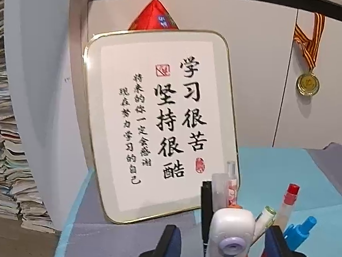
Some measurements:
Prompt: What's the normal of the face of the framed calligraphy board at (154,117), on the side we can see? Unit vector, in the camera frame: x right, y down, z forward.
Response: x=0.21, y=-0.02, z=-0.98

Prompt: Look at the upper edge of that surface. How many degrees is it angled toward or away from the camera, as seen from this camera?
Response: Away by 4 degrees.

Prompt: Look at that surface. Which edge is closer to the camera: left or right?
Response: Left.

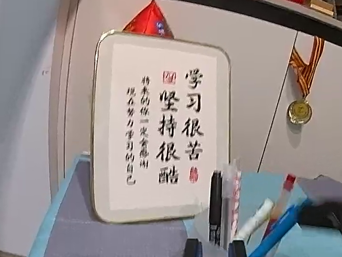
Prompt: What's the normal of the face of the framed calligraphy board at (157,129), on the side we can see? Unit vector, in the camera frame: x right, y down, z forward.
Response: x=0.36, y=-0.08, z=-0.93

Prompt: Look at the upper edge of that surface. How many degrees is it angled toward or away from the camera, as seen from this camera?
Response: Away by 5 degrees.

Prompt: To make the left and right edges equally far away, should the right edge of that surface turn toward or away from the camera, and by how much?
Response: Turn it toward the camera by 19 degrees.

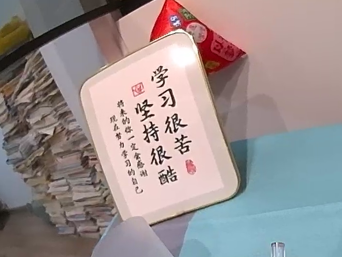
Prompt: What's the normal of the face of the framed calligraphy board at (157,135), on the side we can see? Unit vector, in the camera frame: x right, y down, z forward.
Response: x=-0.35, y=0.03, z=-0.94

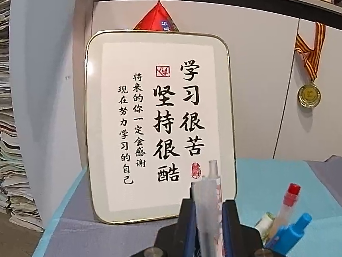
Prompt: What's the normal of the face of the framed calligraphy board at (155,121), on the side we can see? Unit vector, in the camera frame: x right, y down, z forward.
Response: x=0.21, y=-0.06, z=-0.98

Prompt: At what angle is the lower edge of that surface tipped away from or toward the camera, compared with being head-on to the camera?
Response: Toward by 5 degrees.

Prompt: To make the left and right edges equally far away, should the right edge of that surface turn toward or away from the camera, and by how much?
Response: Turn it toward the camera by 9 degrees.

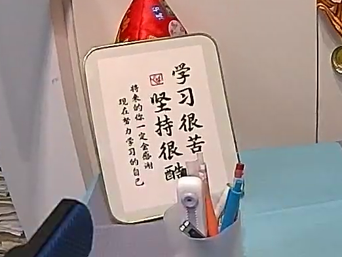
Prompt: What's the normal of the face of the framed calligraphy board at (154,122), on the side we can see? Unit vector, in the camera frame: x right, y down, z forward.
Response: x=0.12, y=-0.05, z=-0.99

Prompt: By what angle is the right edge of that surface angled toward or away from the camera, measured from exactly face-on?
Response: Away by 4 degrees.

